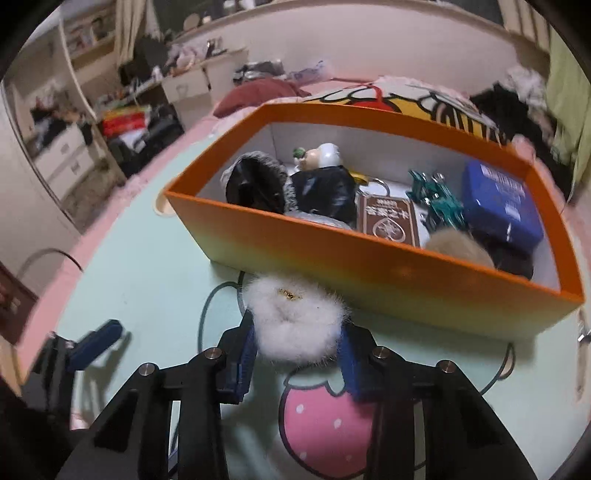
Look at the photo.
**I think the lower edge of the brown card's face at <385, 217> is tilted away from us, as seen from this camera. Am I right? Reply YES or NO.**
NO

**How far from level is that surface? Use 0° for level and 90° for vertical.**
1°

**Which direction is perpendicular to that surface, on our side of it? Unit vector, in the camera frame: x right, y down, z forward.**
(-0.15, -0.61, -0.78)

